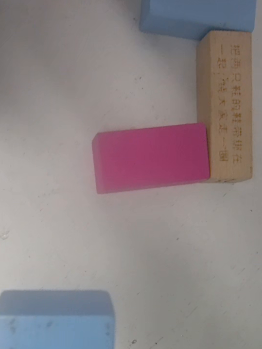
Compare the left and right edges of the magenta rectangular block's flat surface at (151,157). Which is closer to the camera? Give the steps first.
Normal (right, down, forward): [0.41, -0.13, -0.90]
Result: The left edge.
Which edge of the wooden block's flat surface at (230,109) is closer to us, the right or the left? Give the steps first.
Normal (right, down, forward): [0.36, -0.17, -0.92]
Result: The left edge.
